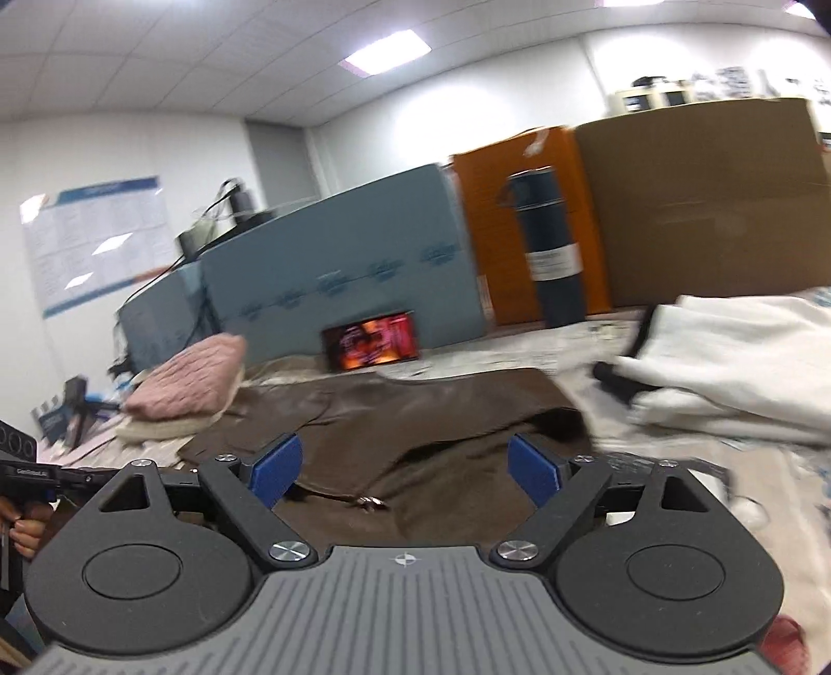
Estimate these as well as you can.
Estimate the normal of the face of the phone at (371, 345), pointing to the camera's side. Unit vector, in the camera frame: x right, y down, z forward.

x=-0.32, y=0.04, z=-0.95

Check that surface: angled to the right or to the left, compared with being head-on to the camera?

Left

